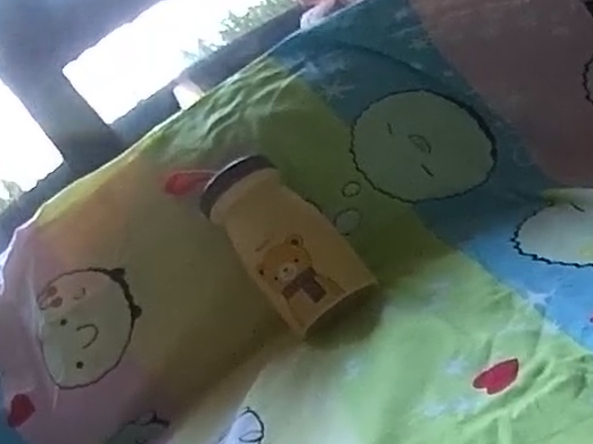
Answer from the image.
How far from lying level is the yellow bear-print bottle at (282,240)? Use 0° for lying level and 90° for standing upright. 50 degrees
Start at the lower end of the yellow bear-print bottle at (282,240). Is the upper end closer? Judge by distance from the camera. No
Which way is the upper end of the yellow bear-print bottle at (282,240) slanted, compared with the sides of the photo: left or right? Left
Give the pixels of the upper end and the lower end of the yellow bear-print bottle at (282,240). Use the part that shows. (222,168) and (341,313)
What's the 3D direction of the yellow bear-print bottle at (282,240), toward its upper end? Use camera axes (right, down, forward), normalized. (-0.56, -0.71, 0.43)
